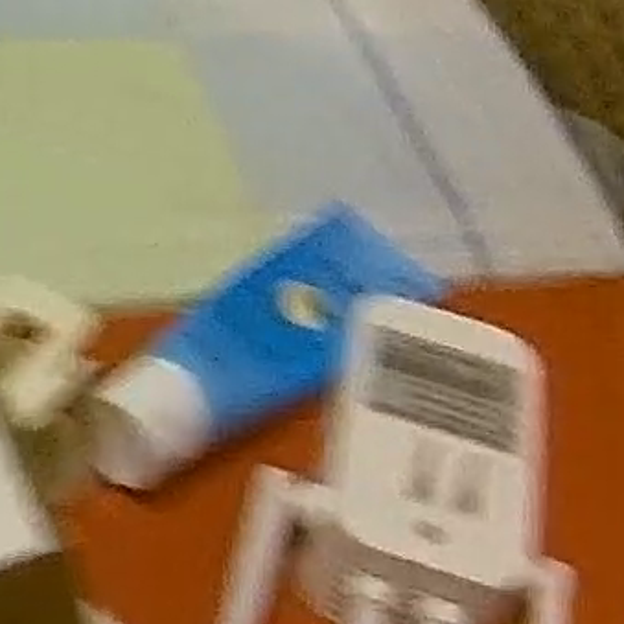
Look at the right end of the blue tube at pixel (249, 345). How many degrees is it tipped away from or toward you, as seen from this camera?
51° away.
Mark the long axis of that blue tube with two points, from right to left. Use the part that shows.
(392, 214) and (101, 473)
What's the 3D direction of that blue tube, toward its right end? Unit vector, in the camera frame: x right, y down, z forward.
(0.46, -0.39, 0.80)
